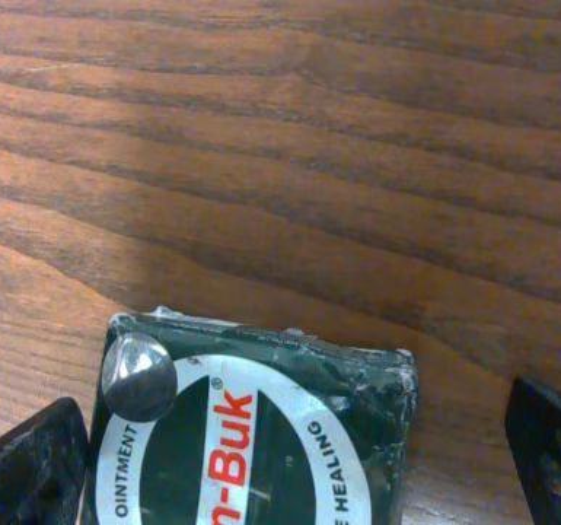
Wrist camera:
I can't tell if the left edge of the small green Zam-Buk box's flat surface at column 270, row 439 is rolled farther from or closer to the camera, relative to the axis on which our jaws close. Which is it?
Farther
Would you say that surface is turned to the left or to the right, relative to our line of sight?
Left
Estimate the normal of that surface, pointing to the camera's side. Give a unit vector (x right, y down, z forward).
[-0.26, -0.01, -0.97]
